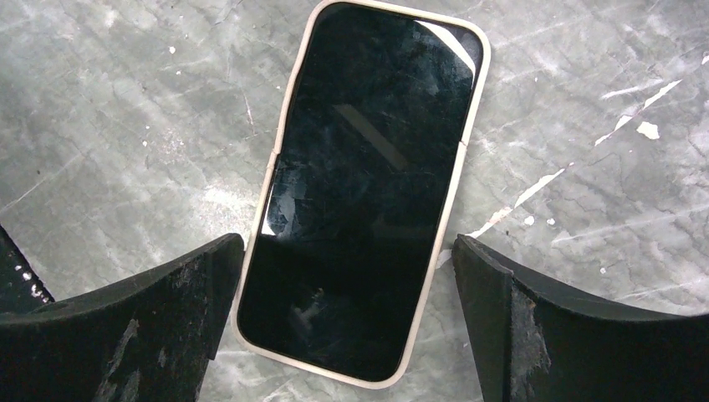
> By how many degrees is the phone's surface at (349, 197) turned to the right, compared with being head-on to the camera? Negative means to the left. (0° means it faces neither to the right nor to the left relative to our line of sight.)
-7
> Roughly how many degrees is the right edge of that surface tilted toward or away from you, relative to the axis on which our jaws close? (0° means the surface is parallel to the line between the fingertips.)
toward by 5°
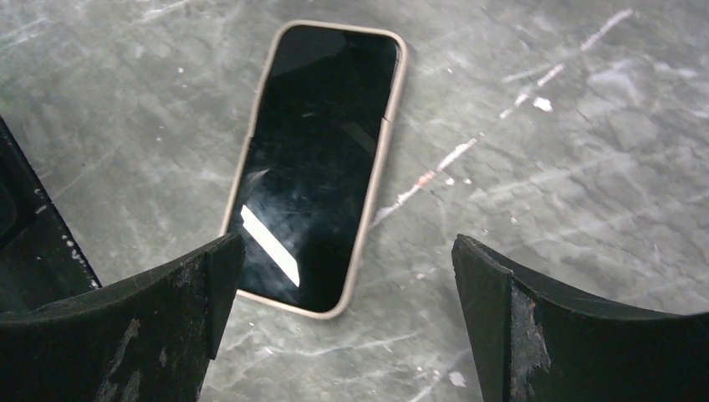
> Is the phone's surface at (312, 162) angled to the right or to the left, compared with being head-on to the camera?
left
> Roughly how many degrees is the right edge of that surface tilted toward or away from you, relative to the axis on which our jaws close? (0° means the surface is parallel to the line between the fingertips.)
toward by 10°
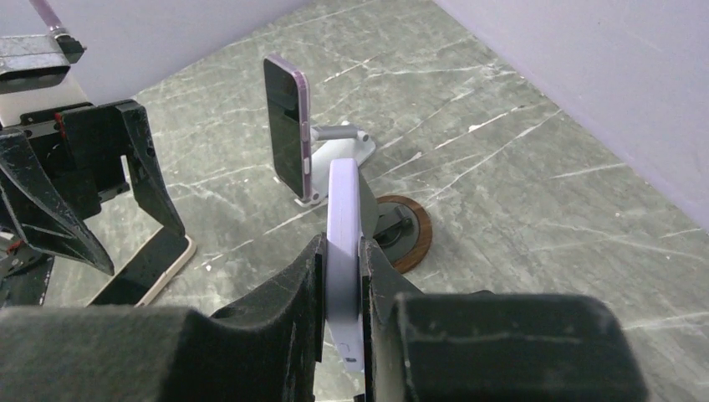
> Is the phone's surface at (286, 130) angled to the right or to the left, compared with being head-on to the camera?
left
